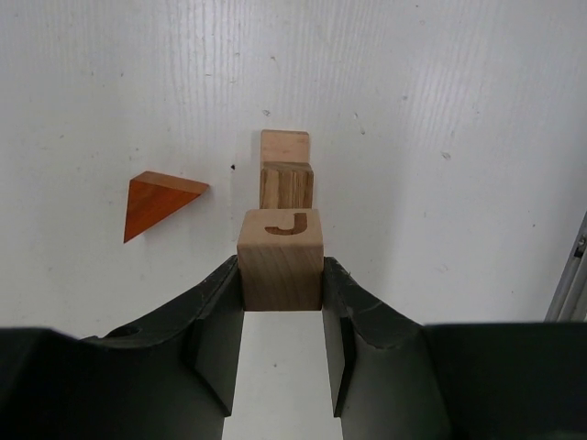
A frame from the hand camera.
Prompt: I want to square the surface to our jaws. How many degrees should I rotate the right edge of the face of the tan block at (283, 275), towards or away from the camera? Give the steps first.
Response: Normal (right, down, forward): [-0.04, 0.43, -0.90]
Line between the fingertips: [1.00, -0.01, -0.01]
Result: turn it 2° away from the camera

